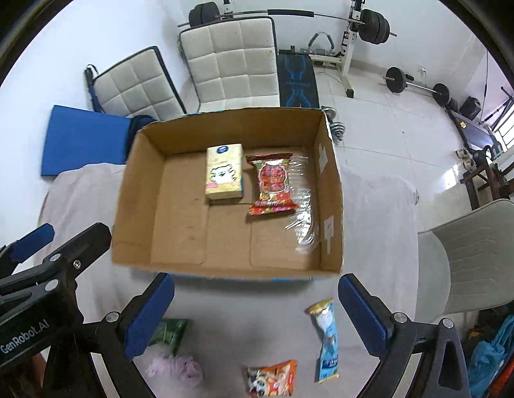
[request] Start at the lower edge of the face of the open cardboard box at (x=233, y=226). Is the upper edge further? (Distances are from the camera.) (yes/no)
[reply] yes
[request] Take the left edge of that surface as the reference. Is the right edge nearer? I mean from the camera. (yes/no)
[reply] yes
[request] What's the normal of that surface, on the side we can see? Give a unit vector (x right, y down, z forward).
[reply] (-0.09, -0.33, -0.94)
